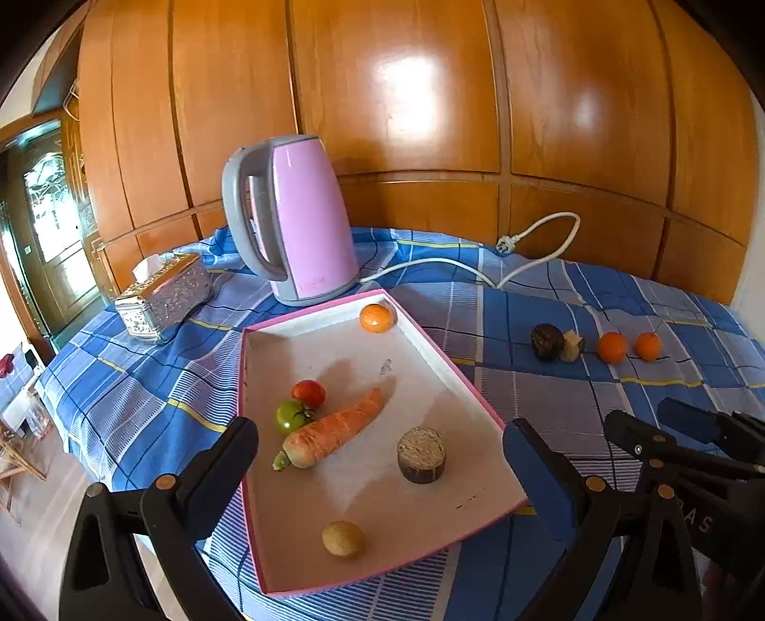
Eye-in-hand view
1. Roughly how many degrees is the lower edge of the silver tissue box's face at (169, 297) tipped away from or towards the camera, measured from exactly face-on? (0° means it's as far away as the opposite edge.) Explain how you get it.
Normal (right, down, forward): (0.97, 0.00, -0.23)
Result: 4° towards the camera.
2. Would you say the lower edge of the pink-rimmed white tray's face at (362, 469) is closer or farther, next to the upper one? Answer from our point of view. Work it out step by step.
Normal (right, down, forward): (-0.08, -0.85, -0.52)
Result: Closer.
